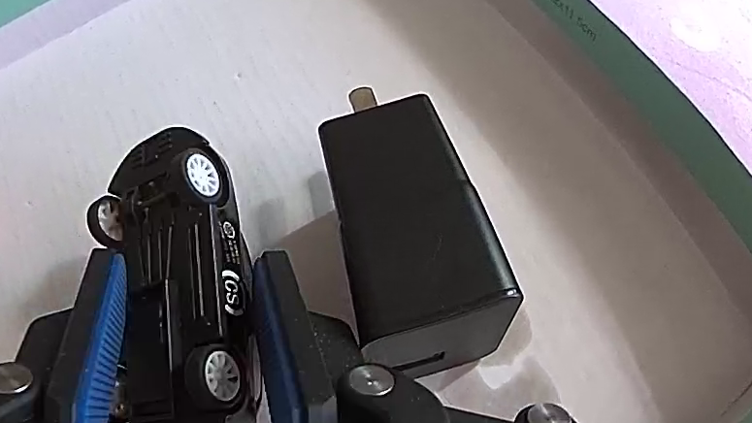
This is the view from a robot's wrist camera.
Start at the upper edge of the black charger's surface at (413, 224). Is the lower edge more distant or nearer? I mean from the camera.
Nearer.
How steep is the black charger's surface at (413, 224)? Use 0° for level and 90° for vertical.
5°.
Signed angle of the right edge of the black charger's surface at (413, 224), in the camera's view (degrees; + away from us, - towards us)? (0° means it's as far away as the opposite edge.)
-5
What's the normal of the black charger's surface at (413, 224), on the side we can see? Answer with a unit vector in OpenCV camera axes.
x=-0.13, y=-0.45, z=-0.89
